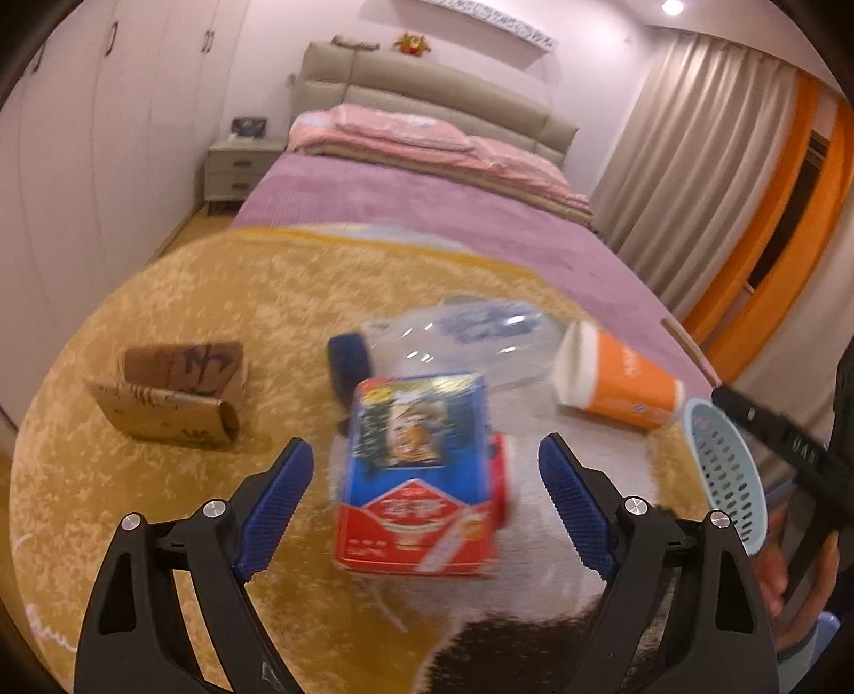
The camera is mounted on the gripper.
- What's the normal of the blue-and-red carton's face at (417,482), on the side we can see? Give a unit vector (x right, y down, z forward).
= x=-0.15, y=-0.68, z=-0.71
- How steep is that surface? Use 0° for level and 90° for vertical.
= 25°
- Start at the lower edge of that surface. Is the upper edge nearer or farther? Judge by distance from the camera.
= farther
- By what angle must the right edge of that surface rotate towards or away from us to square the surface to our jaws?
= turn it 9° away from us
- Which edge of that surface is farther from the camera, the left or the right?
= left
